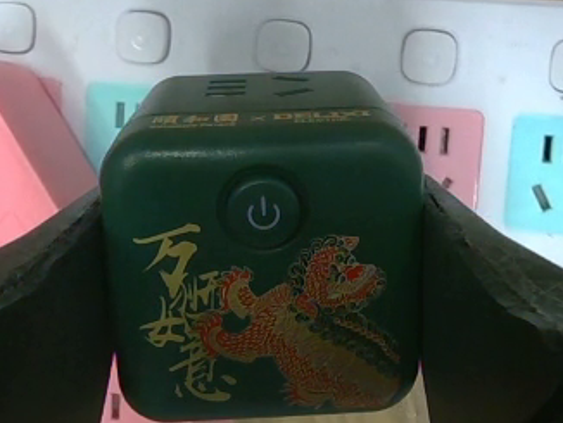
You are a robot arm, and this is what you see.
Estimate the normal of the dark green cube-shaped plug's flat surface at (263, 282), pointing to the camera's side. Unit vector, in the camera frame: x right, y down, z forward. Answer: x=0.02, y=0.33, z=-0.94
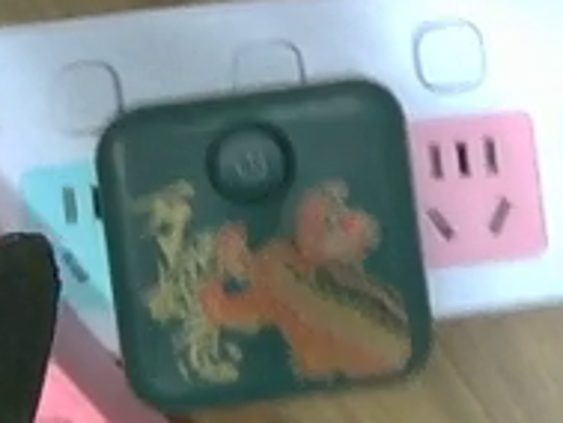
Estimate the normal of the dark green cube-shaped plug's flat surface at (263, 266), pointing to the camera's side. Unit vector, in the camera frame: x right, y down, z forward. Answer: x=-0.02, y=0.09, z=-1.00
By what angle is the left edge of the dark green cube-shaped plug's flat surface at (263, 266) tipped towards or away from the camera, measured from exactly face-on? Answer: 2 degrees away
